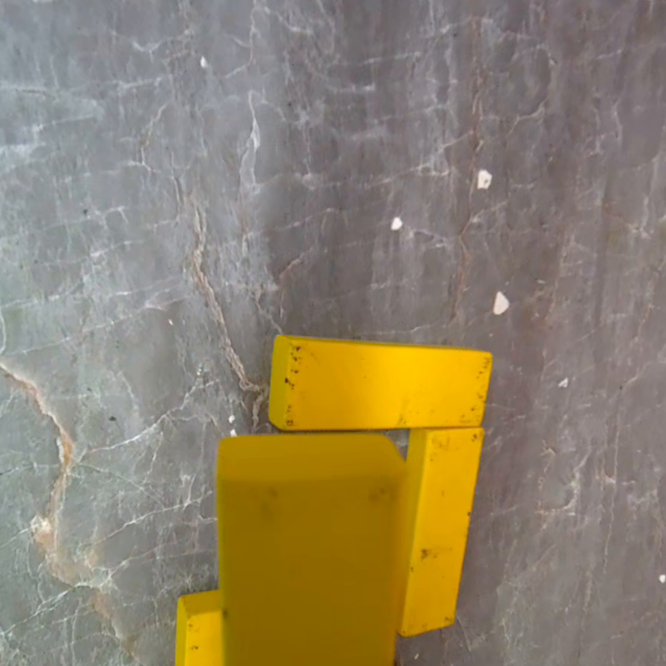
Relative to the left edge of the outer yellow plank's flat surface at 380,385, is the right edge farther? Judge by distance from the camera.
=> yes
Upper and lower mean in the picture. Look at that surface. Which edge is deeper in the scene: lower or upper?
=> lower
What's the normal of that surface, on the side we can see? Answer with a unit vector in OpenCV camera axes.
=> [0.50, 0.12, -0.86]
